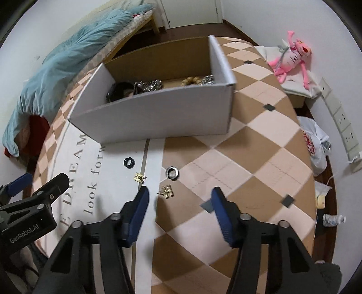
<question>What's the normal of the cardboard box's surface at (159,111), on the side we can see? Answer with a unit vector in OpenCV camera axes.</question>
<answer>(-0.03, 0.90, -0.43)</answer>
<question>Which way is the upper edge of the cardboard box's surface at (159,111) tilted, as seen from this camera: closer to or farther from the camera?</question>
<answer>Closer to the camera.</answer>
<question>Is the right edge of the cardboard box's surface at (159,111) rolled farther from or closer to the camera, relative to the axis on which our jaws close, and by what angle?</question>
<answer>Closer to the camera by 2°.</answer>
